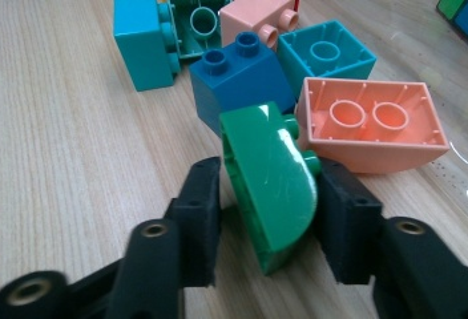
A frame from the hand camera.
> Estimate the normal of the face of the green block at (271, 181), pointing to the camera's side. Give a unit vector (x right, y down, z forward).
(-0.02, -0.48, -0.88)
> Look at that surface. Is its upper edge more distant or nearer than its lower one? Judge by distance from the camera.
more distant
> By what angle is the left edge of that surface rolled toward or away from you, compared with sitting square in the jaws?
0°
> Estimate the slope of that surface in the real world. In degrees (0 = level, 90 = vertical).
3°
